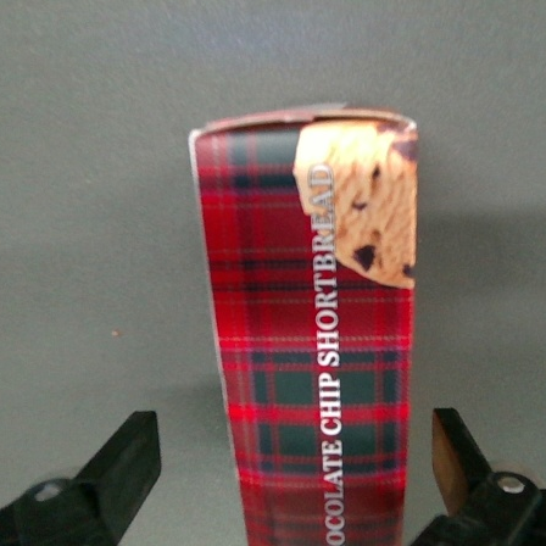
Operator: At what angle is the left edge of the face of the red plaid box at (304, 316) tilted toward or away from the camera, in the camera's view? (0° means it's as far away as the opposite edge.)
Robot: 8 deg away from the camera
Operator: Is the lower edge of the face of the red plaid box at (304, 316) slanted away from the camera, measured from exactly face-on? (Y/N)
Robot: Y
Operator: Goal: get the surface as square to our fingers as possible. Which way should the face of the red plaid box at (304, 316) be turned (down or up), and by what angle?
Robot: Turn it 8 deg up
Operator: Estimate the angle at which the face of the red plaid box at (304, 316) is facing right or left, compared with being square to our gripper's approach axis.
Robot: 5 deg left
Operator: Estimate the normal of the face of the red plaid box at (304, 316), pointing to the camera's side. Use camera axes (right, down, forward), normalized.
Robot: [-0.19, 0.33, -0.93]
